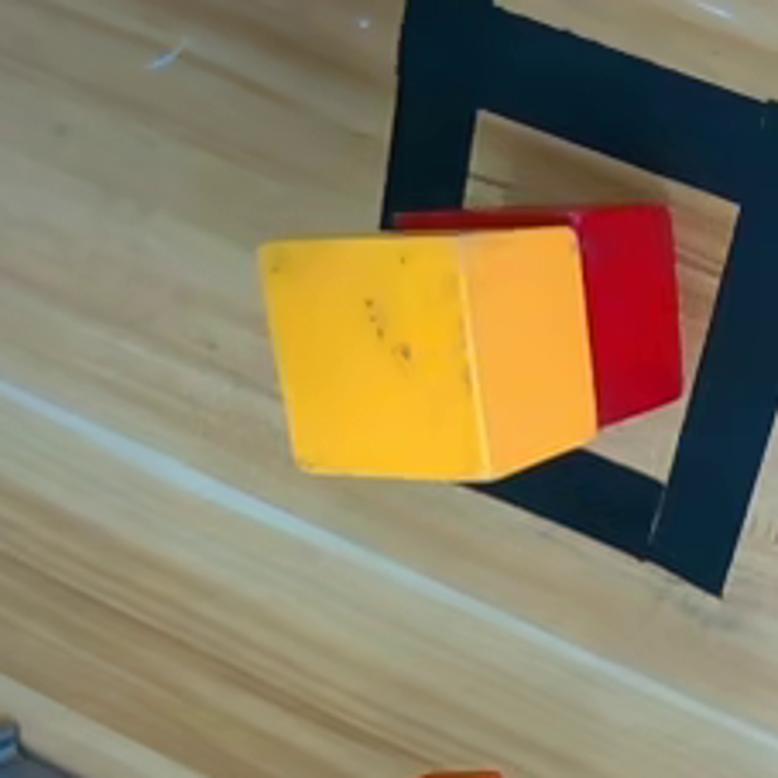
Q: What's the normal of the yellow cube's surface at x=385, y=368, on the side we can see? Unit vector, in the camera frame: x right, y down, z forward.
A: x=-0.60, y=0.18, z=-0.78
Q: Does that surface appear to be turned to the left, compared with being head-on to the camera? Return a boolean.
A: true
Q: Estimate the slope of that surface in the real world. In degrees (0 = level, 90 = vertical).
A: 1°
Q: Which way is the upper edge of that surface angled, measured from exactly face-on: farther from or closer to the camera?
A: closer
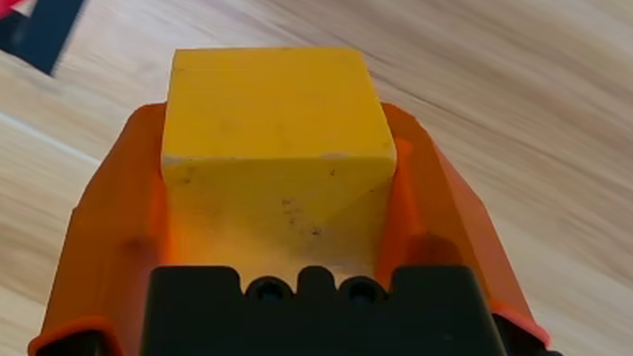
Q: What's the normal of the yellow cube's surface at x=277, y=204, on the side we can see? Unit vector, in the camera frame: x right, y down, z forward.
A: x=0.09, y=0.69, z=-0.72
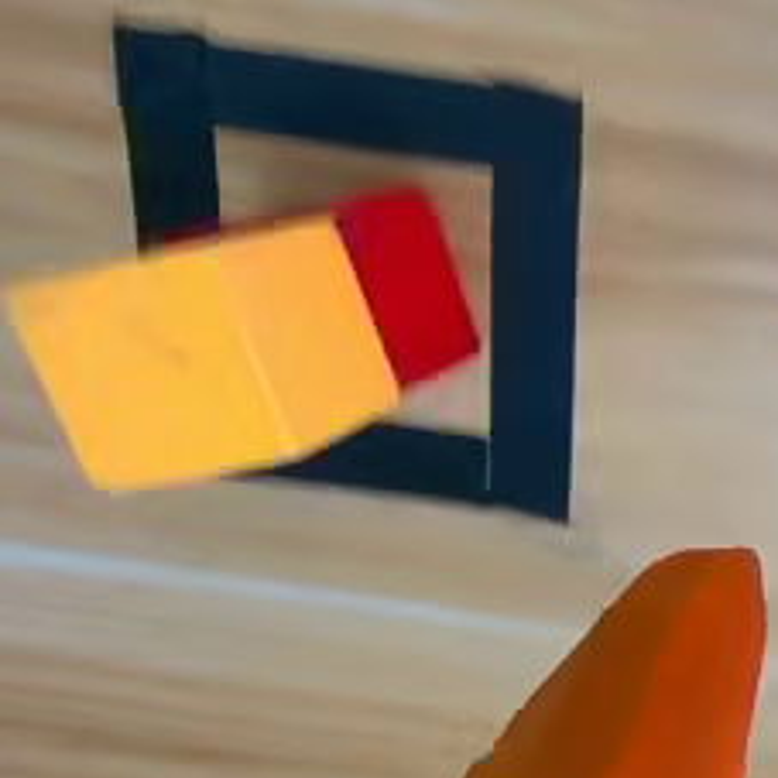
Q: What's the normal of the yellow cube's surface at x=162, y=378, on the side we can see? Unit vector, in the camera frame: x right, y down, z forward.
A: x=-0.47, y=0.27, z=-0.84
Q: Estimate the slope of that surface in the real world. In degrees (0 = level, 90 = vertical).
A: 1°
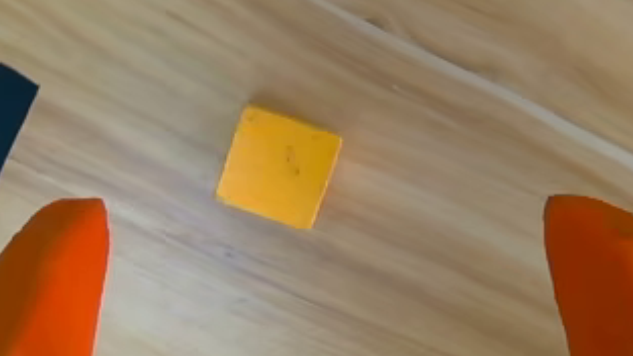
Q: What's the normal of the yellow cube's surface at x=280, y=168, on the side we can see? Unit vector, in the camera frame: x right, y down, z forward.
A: x=0.05, y=0.14, z=-0.99
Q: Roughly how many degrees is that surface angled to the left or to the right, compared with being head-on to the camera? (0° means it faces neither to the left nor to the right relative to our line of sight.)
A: 0°
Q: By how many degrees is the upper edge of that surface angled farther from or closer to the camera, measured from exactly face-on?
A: 8° closer
